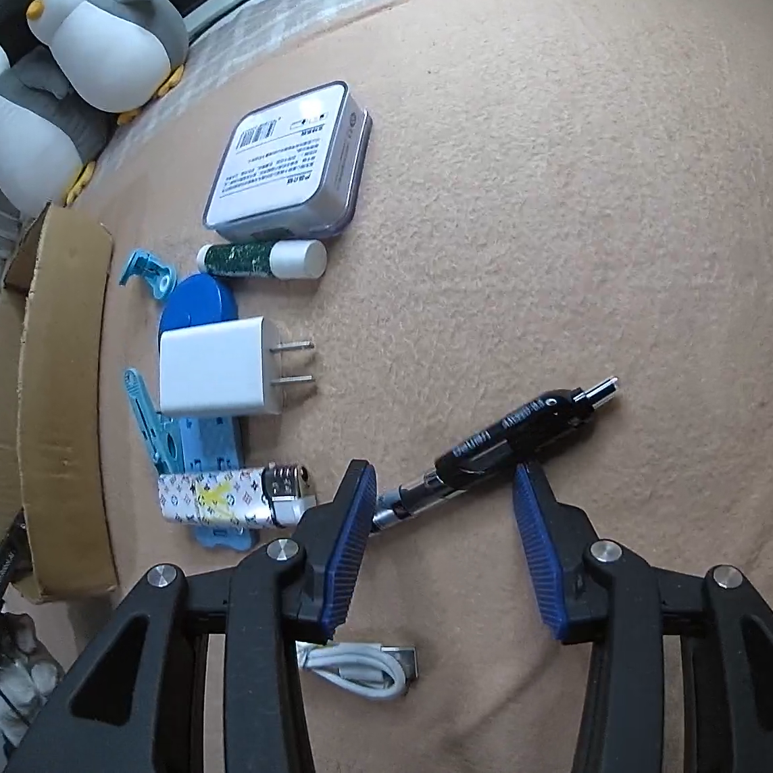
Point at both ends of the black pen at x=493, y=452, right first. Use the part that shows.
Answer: x=615, y=375 and x=366, y=522
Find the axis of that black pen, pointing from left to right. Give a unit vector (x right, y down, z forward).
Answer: [0.78, -0.52, -0.34]
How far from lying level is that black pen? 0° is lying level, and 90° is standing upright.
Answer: 2 degrees.
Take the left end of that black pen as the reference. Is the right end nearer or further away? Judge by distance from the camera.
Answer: Nearer.
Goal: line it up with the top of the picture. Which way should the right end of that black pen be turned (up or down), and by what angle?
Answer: Turn it 30 degrees down.
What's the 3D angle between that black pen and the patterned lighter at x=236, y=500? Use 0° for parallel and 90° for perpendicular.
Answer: 20 degrees.
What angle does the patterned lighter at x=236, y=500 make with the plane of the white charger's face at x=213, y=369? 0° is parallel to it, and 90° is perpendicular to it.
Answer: 15 degrees.
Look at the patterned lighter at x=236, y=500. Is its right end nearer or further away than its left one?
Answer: Nearer.
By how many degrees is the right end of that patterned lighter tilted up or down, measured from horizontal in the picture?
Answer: 5 degrees up.
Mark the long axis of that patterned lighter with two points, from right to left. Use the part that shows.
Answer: x=314, y=492 and x=159, y=504
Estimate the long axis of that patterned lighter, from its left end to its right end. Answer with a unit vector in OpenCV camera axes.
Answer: [0.93, -0.21, -0.30]
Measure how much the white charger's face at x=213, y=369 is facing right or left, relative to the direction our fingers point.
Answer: 4 degrees right.
